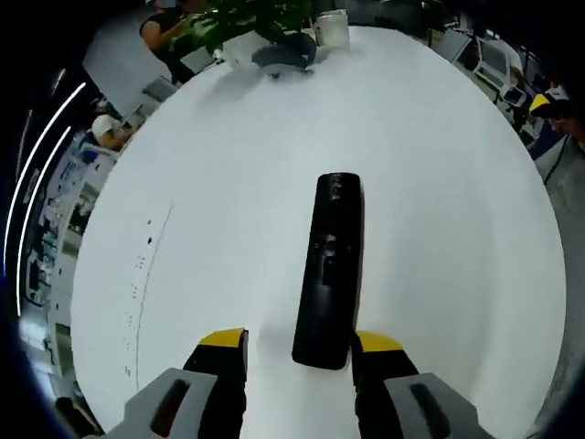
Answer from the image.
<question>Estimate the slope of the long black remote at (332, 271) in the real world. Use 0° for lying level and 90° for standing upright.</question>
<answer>1°.</answer>
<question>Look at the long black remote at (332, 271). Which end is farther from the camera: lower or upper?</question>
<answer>Upper.</answer>
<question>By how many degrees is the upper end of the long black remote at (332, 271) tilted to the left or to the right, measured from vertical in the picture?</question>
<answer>Right by 6°.</answer>
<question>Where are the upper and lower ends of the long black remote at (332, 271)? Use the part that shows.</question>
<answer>(339, 172) and (319, 368)</answer>
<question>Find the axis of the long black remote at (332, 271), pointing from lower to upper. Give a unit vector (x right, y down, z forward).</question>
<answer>(0.15, -0.91, 0.39)</answer>
